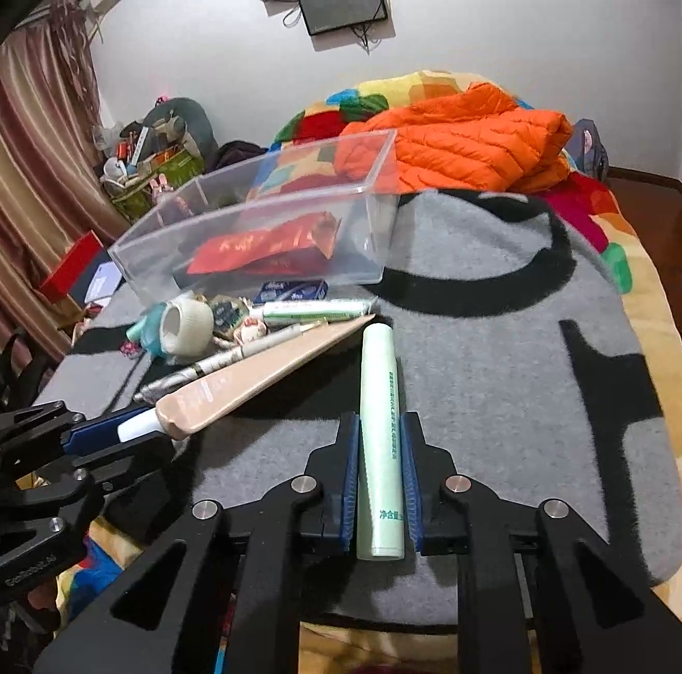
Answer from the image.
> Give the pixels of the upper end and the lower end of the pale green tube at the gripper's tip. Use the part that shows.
(377, 323) and (383, 561)
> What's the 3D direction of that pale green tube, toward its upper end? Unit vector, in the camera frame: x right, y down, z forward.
(0.07, -0.64, 0.76)
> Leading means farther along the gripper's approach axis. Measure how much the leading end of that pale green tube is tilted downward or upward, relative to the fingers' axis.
upward by 26 degrees
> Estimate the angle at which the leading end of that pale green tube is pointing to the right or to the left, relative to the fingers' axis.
to the left by 1 degree
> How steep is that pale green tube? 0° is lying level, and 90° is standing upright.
7 degrees
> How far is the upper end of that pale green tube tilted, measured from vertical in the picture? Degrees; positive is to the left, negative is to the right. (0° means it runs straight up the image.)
1
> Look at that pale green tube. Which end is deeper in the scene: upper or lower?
the upper end
